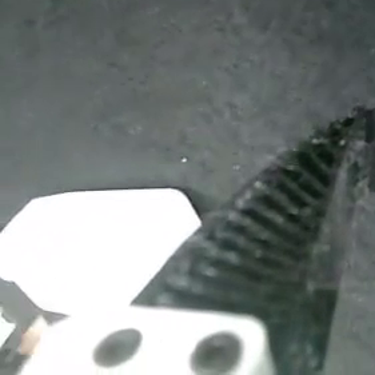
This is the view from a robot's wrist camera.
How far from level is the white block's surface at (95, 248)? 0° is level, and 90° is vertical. 4°
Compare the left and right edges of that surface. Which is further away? The left edge
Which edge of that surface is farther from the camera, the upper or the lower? The lower edge
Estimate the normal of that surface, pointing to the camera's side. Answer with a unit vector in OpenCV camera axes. x=-0.40, y=0.65, z=-0.65
